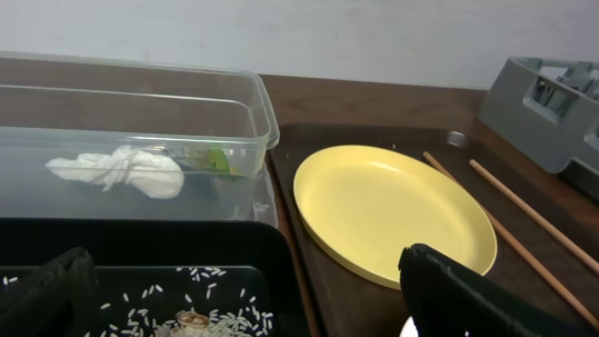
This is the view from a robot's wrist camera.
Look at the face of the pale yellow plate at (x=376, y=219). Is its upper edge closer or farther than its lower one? Farther.
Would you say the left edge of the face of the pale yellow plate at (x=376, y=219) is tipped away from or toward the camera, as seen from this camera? Toward.
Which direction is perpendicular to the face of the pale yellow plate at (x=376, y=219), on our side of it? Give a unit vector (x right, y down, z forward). [0.22, -0.77, -0.60]
